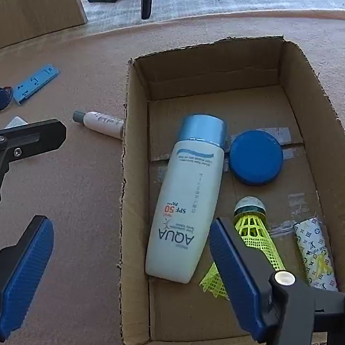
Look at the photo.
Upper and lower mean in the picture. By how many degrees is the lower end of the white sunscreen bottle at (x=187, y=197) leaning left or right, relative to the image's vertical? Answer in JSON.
{"direction": "left", "degrees": 13}

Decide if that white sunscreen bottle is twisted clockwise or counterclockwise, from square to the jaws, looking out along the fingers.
Clockwise.

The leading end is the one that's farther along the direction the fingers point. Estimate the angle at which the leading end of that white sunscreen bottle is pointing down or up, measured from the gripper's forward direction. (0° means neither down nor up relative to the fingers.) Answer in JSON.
{"direction": "up", "degrees": 50}

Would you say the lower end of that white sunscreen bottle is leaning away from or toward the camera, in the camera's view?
Toward.

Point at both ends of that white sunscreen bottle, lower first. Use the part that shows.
(x=166, y=280) and (x=204, y=113)

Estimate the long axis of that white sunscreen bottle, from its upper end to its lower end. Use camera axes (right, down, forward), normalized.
x=-0.22, y=0.91, z=-0.36

